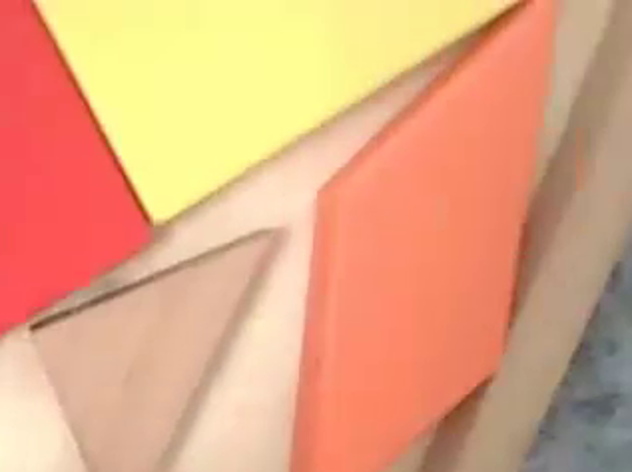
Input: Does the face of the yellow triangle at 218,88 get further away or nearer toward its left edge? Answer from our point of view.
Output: Nearer
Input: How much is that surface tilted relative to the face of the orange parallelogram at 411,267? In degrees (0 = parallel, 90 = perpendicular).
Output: 2 deg
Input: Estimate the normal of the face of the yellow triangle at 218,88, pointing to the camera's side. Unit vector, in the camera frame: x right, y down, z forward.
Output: x=0.35, y=0.06, z=-0.94
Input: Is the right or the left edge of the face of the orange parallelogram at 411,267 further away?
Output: Right
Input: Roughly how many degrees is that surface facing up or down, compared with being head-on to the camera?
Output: 5 deg down
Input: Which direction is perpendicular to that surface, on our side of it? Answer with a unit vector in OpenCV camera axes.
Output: x=0.37, y=0.04, z=-0.93
